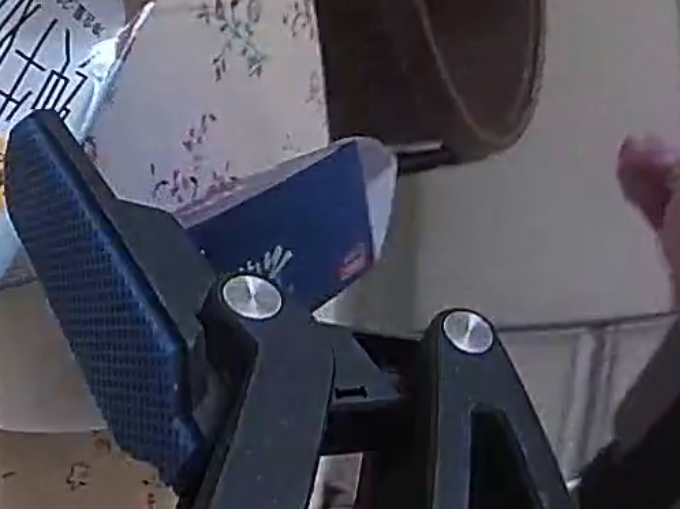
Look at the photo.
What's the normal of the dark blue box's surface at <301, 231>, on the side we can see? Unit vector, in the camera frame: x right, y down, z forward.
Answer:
(0.85, -0.03, -0.53)
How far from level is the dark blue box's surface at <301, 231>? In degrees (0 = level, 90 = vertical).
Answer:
4°
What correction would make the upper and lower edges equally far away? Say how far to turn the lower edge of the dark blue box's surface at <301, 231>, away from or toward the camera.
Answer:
Turn it away from the camera by 5°
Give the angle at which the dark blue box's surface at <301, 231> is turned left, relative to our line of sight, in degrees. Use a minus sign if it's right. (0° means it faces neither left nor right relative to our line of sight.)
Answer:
-55
